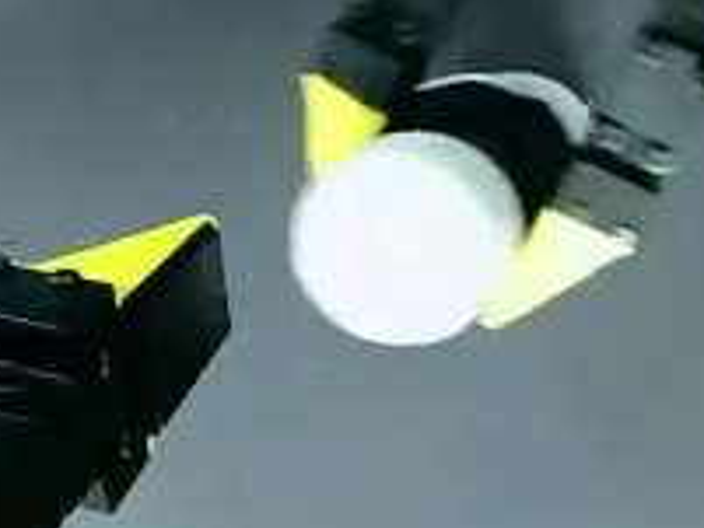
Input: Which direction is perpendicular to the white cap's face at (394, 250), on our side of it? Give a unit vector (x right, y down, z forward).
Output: (-0.27, 0.22, -0.94)
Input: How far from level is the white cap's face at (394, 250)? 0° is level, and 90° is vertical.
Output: 4 deg
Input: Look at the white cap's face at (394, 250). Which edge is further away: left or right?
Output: the left edge
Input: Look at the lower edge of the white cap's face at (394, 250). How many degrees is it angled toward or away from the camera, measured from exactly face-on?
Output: away from the camera by 12 deg
